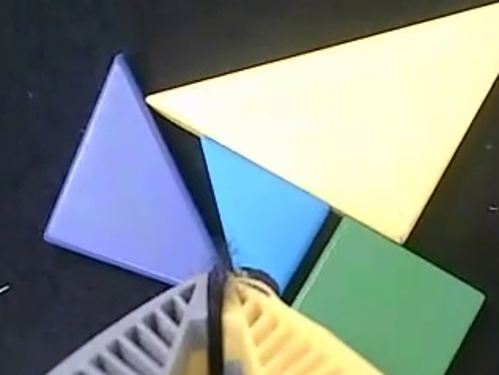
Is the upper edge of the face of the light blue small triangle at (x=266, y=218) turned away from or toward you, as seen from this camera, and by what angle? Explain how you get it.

Normal (right, down, forward): x=-0.07, y=-0.18, z=-0.98
Result: 8° away

